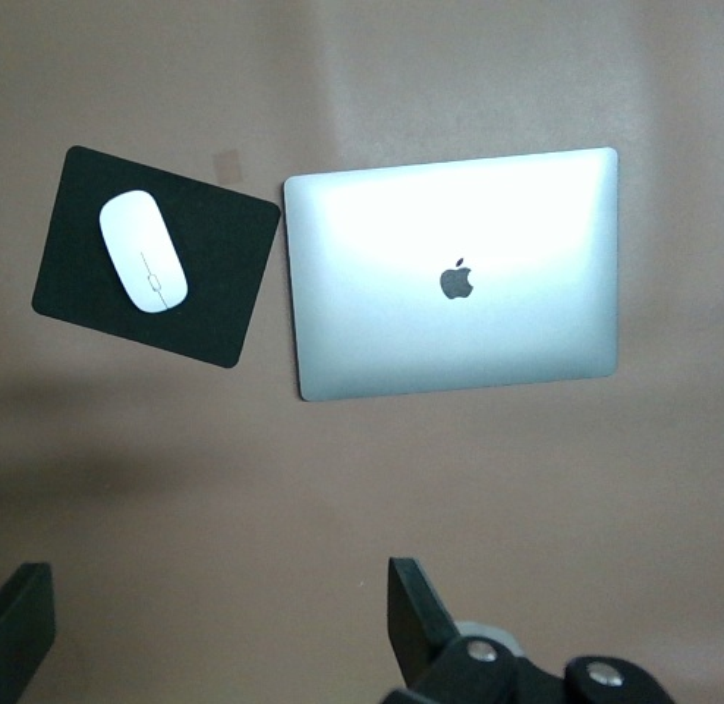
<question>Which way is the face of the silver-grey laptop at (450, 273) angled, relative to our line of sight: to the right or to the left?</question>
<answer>to the right</answer>
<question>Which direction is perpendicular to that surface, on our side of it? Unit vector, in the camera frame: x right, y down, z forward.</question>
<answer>(0.16, 0.15, -0.98)</answer>
